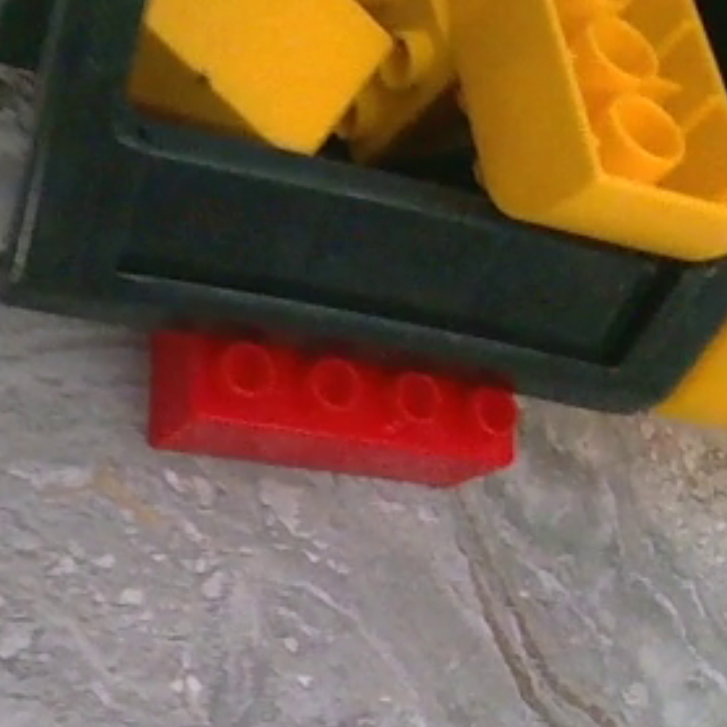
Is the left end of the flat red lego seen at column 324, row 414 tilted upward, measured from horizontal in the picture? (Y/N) Y
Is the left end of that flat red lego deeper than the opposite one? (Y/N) N
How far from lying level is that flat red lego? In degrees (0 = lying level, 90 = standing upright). 1 degree
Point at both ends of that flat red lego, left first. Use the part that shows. column 142, row 385 and column 516, row 446
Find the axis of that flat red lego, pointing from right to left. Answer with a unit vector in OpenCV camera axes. x=-0.85, y=-0.18, z=-0.49
